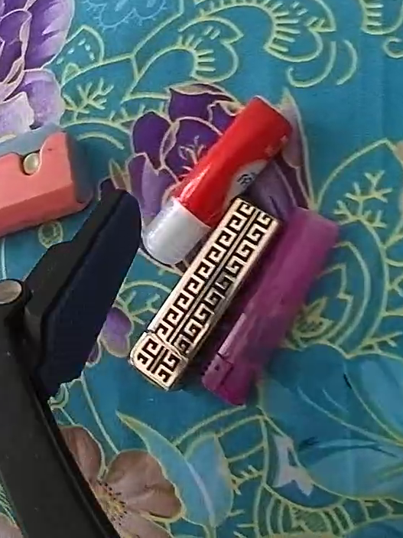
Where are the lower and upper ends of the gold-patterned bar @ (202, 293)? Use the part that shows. (145, 377) and (259, 207)
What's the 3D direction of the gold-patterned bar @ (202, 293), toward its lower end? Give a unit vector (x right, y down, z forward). (-0.55, 0.83, 0.04)
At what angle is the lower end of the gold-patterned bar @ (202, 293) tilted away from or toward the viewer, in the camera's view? 5° away
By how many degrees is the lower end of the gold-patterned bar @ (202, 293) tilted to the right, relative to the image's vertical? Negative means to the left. -34
